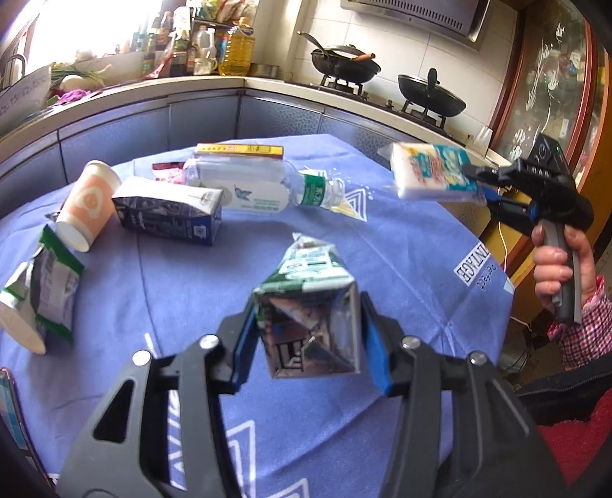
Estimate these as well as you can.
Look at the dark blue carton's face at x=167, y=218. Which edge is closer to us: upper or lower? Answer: upper
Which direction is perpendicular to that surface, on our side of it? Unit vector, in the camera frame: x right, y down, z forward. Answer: (0.01, 0.73, -0.68)
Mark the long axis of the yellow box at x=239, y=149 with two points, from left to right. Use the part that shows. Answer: x=195, y=148 and x=283, y=153
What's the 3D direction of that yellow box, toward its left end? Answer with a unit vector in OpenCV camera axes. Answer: (-0.99, -0.08, -0.14)
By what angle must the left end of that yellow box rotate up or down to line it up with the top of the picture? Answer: turn it down by 3°
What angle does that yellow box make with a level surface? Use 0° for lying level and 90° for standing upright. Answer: 4°
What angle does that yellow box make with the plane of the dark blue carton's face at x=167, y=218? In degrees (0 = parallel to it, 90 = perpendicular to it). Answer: 2°
